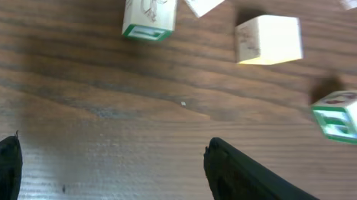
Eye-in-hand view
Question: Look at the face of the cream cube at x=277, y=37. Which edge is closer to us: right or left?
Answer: The left edge

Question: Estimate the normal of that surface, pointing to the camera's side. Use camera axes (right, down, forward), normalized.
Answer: (0.35, -0.04, -0.94)

